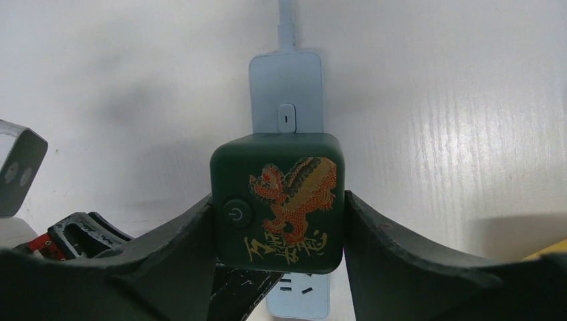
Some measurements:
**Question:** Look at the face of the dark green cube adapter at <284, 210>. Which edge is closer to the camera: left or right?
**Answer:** right

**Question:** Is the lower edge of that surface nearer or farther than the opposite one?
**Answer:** farther

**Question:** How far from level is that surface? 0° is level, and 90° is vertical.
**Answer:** 8°

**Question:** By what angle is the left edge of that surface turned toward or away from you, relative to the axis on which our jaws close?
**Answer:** away by 9°

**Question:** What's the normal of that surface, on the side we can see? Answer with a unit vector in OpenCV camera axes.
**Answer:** [-0.17, 0.21, -0.96]

